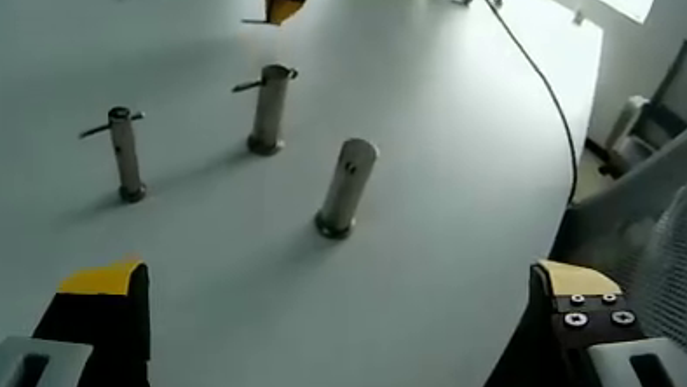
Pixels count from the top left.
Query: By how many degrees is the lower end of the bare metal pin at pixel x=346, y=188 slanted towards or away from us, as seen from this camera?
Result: 45° away from us.
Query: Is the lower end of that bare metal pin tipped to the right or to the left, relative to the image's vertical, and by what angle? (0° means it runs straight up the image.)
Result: 20° to the left.
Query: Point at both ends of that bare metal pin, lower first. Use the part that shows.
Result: x=328, y=236 and x=363, y=140
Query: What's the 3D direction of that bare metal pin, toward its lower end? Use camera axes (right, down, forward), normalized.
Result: x=-0.24, y=0.67, z=0.70
